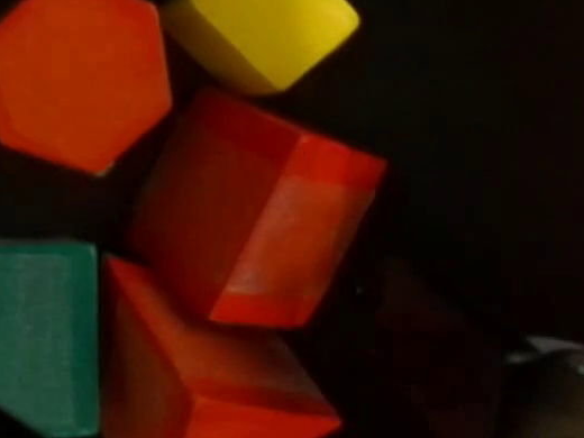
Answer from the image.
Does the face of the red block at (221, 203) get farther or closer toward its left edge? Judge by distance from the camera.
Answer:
farther
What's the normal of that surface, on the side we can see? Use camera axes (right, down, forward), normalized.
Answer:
x=-0.69, y=-0.26, z=-0.67
